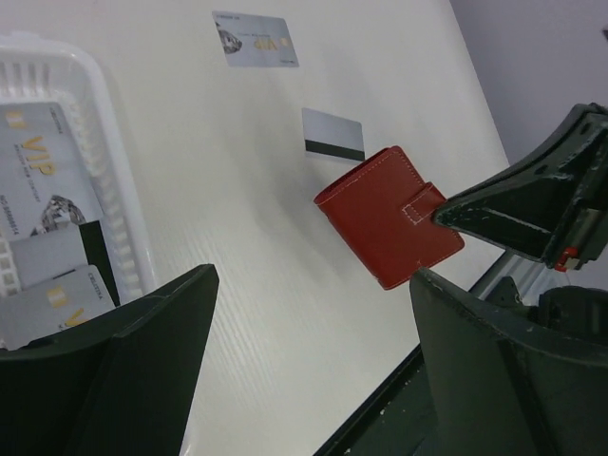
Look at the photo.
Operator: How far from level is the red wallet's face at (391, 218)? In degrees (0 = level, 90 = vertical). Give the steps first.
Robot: Normal (right, down, forward): x=-0.10, y=0.35, z=-0.93
Up: x=0.59, y=-0.17, z=-0.79
Result: 51 degrees
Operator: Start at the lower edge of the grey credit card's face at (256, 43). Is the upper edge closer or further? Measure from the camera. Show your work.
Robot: Normal (right, down, forward): x=0.59, y=-0.16, z=-0.79
Result: further
